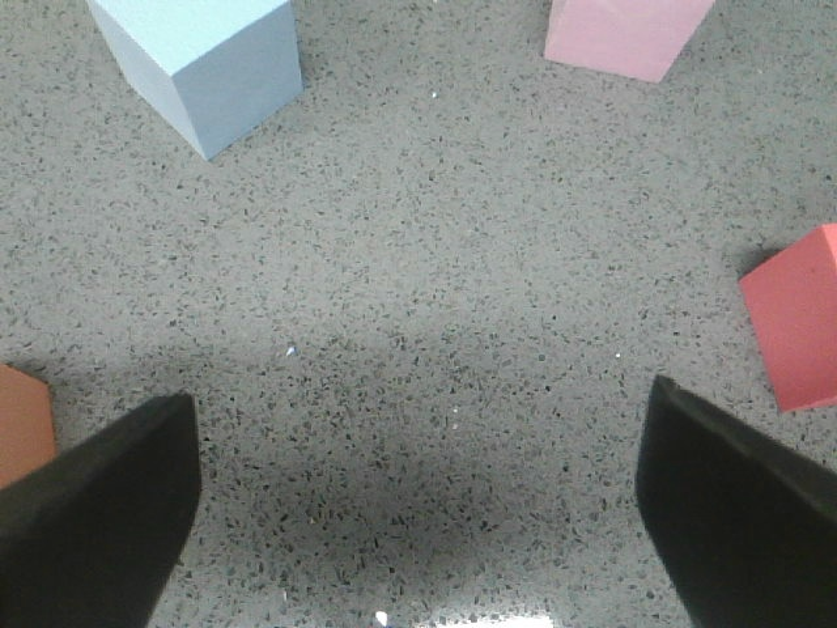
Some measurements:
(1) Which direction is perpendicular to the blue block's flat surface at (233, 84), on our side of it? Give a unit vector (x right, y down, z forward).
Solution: (0.70, 0.69, -0.16)
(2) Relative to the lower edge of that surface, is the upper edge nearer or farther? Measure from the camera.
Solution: Nearer.
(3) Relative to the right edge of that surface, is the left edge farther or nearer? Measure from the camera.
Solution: Nearer.
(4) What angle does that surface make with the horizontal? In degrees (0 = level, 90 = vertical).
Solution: 90°.
